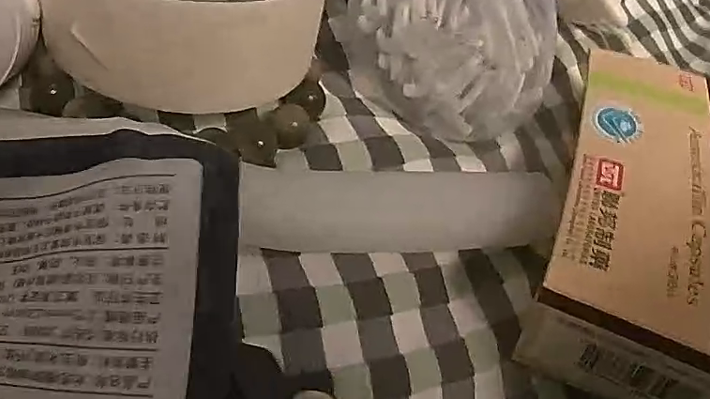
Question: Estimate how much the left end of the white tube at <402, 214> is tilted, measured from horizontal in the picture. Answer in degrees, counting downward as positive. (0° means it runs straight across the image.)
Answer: 0

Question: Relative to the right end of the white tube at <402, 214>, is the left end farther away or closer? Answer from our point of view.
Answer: Closer

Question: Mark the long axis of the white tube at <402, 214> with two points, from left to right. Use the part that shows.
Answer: <240, 211> and <560, 213>

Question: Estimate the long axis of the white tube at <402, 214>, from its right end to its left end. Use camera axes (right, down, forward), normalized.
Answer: (-0.93, -0.03, -0.38)

